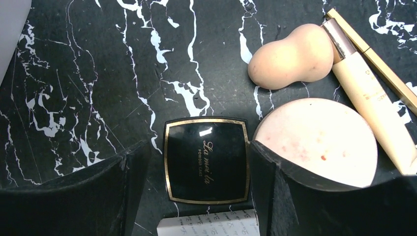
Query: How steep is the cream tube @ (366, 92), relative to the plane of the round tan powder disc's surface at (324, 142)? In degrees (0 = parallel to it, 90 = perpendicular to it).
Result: 0°.
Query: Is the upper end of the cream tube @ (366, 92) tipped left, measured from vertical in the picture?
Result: Yep.
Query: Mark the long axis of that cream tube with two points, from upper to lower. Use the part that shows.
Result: (326, 21) and (414, 174)
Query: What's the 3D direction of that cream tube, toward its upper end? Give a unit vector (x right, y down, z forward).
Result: [-0.50, -0.86, 0.00]
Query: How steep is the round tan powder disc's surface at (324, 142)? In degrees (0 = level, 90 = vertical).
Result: 3°.
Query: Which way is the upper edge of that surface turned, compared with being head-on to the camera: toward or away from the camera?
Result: Toward the camera.
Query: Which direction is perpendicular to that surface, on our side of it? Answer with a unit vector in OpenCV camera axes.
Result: [-0.12, 0.07, -0.99]
